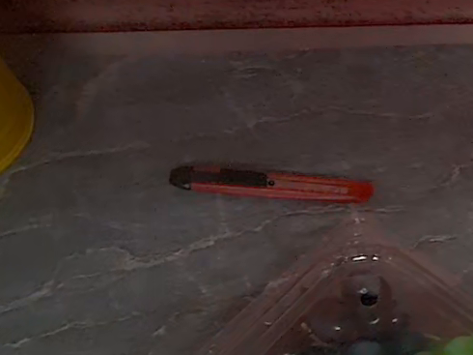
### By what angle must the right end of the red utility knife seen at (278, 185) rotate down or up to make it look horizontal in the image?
turn it up by 5°

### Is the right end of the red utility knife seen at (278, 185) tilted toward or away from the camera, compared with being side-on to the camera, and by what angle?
toward the camera by 4°

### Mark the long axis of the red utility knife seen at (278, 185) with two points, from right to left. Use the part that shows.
(372, 193) and (169, 176)

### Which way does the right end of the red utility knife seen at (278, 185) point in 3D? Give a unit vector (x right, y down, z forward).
[0.99, 0.10, -0.11]

